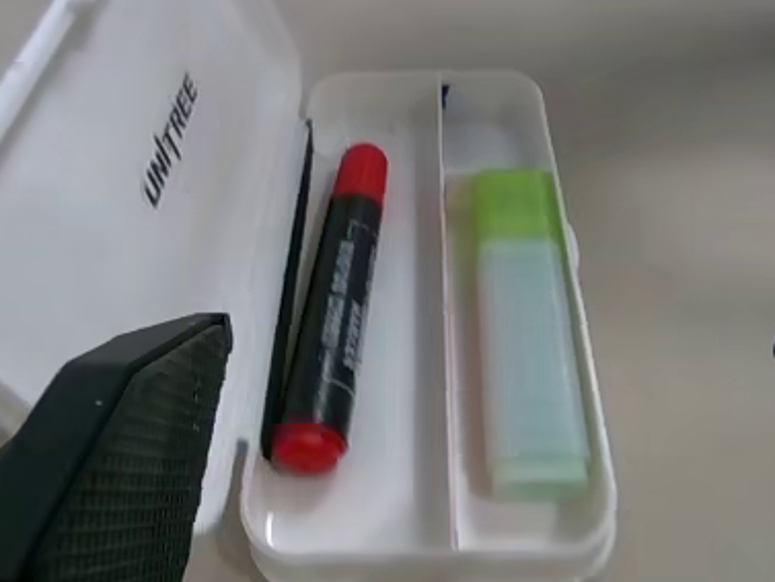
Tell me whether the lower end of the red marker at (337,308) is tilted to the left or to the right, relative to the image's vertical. left
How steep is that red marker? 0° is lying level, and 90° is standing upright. 2°
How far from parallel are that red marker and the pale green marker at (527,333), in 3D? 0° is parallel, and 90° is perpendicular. 5°
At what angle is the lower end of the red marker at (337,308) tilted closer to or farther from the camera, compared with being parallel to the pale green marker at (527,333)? closer by 4°
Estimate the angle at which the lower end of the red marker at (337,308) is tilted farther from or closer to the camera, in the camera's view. closer by 44°
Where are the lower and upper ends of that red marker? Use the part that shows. (305,474) and (368,144)
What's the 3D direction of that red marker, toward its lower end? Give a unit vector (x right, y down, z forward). [-0.09, 0.71, -0.69]
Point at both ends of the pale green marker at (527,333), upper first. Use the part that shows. (513,168) and (541,500)
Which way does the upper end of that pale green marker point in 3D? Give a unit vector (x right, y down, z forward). [0.04, -0.77, 0.64]
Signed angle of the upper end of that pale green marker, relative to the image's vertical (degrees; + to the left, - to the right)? 5
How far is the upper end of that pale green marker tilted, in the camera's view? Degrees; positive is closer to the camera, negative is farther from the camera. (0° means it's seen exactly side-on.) -38
